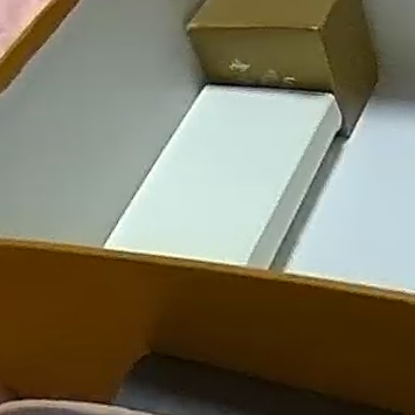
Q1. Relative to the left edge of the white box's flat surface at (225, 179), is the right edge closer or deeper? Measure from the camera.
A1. Closer.

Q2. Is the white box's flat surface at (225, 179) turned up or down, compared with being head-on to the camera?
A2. Up.

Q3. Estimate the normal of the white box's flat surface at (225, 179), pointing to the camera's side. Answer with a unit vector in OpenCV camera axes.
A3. x=-0.30, y=-0.66, z=-0.69

